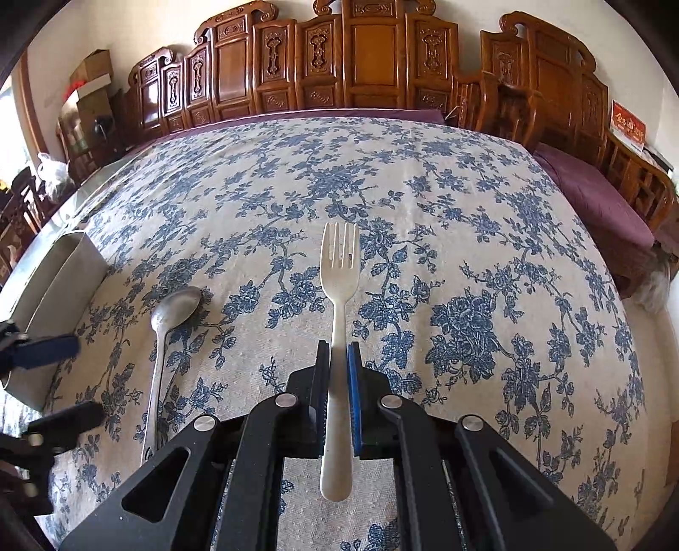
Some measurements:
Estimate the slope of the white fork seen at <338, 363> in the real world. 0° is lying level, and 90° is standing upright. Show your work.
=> Ends: upper <339, 223>; lower <338, 501>
Axis, lower to upper (right, down, forward): (0.00, -0.73, 0.68)
Up: (-0.06, -0.65, -0.75)
Result: 2°
